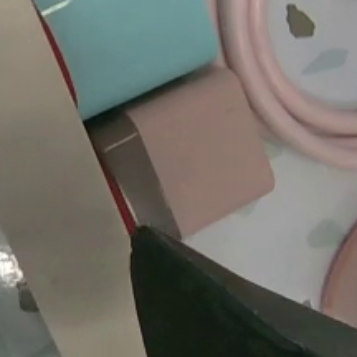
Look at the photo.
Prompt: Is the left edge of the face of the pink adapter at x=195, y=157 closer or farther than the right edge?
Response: Closer.

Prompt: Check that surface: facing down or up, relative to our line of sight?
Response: Down.

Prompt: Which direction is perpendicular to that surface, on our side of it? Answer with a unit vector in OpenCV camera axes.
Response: [0.44, 0.21, -0.88]

